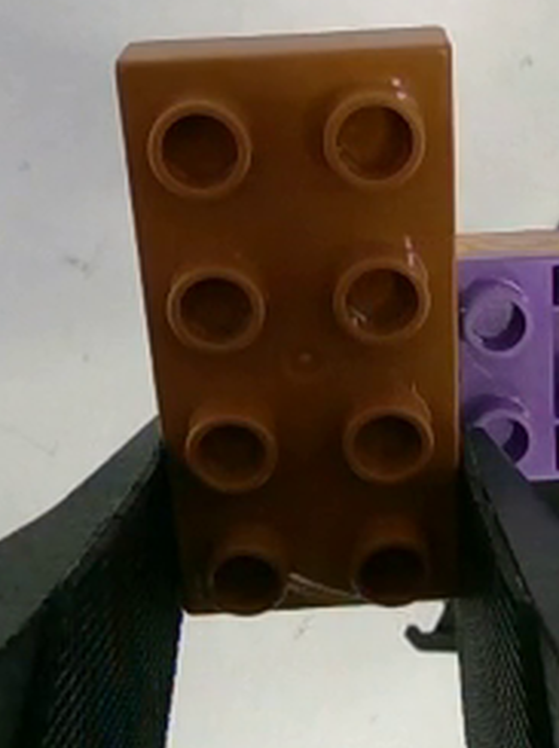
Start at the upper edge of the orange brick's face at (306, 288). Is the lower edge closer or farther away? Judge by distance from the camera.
farther away
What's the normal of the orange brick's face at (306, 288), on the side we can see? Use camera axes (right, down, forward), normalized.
[-0.01, 0.43, -0.90]
